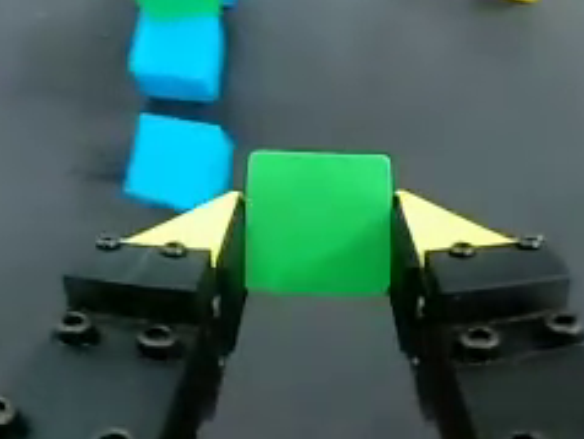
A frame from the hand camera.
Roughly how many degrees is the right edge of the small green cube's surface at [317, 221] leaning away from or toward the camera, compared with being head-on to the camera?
toward the camera by 1 degree
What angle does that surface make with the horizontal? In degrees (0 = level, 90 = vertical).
3 degrees
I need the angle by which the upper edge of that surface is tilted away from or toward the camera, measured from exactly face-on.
away from the camera by 6 degrees
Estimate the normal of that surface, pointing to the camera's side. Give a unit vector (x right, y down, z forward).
(-0.07, -0.10, -0.99)
